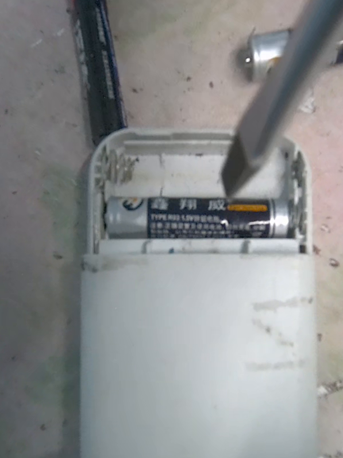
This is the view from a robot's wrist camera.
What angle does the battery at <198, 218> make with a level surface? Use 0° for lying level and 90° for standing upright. 7°.
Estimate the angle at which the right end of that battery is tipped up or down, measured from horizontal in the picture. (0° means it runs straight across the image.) 0°.
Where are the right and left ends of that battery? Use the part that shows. <291, 219> and <104, 218>
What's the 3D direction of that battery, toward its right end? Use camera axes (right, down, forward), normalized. (1.00, 0.00, -0.03)
